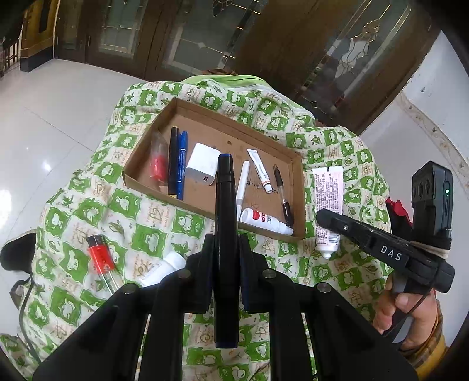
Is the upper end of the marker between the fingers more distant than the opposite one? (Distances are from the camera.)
yep
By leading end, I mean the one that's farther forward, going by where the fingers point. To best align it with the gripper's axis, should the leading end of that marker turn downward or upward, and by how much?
turn it 44 deg down
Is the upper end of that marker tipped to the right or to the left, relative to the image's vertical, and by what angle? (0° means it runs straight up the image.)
0 deg
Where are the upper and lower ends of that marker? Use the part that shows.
(225, 153) and (227, 348)
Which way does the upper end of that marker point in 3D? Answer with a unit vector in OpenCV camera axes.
[-0.03, -0.85, 0.52]
